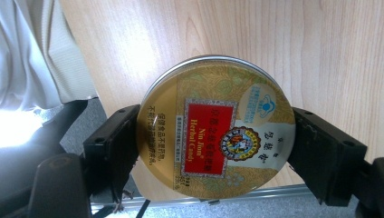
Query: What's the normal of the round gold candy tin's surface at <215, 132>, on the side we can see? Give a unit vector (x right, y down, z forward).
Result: [-0.03, 0.36, -0.93]
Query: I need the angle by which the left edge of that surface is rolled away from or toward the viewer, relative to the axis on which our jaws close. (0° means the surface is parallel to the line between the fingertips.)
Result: 2 deg away from the viewer
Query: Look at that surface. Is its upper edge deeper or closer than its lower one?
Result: closer
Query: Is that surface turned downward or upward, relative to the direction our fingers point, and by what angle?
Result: 4 deg downward
